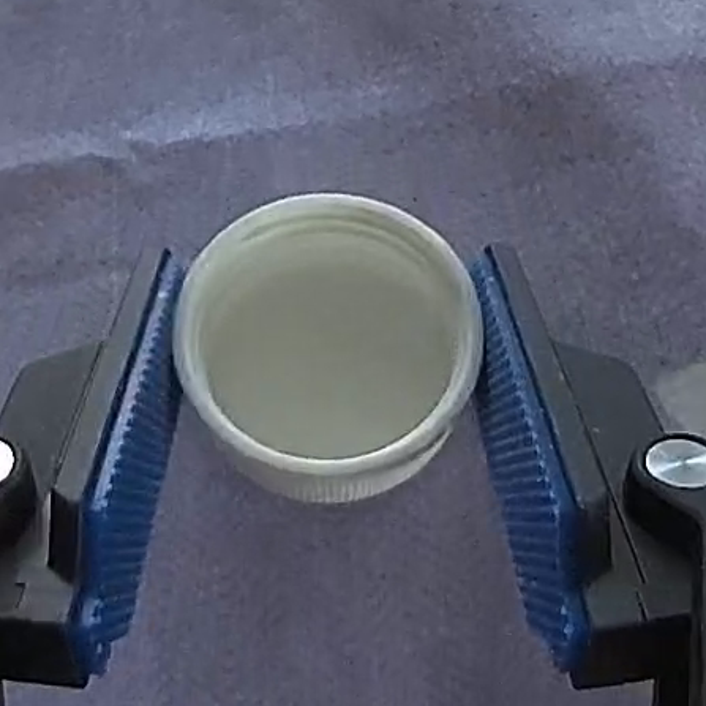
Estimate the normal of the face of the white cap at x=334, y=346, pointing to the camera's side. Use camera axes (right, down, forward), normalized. x=-0.08, y=-0.26, z=-0.96
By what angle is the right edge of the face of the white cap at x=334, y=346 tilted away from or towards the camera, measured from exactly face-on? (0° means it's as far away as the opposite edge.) 6° towards
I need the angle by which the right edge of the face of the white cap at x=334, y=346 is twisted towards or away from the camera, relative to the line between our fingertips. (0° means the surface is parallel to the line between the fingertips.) 7° towards
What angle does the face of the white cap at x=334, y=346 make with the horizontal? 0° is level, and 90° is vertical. 5°
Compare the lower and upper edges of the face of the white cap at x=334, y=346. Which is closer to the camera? lower
